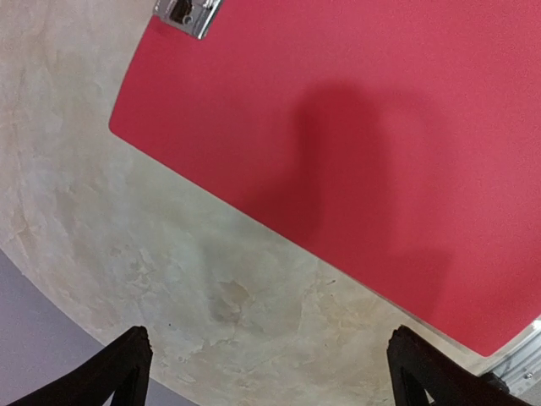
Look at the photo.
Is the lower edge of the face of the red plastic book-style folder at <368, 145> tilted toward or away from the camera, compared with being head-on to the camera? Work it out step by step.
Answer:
Normal (right, down, forward): x=-0.18, y=0.39, z=-0.90
Result: away from the camera
